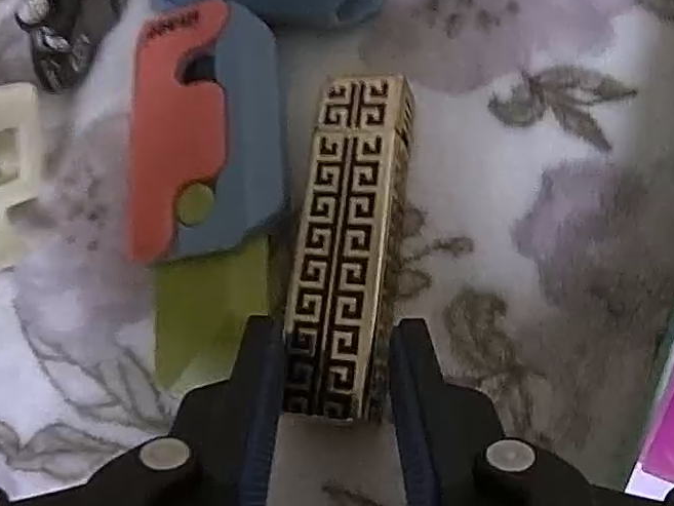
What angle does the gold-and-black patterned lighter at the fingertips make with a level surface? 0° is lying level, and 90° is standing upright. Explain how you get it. Ends: upper [367, 72]; lower [325, 418]
Axis, lower to upper (right, down, forward): [0.12, -0.97, 0.21]
Up: [-0.28, -0.26, -0.92]
Result: 1°.
